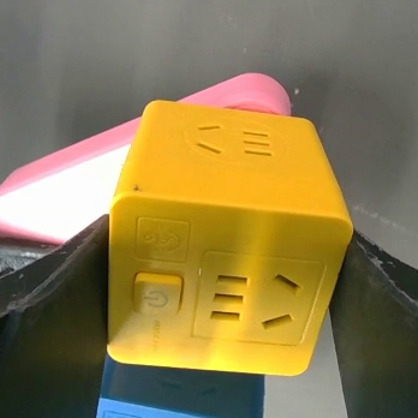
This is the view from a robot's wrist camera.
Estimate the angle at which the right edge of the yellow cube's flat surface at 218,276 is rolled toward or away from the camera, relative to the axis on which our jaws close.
Away from the camera by 2 degrees.

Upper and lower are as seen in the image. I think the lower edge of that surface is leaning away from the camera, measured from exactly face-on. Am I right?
Yep.

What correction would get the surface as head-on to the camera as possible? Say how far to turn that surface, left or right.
0 degrees.

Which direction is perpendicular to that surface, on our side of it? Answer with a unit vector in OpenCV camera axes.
(-0.01, 0.51, -0.86)

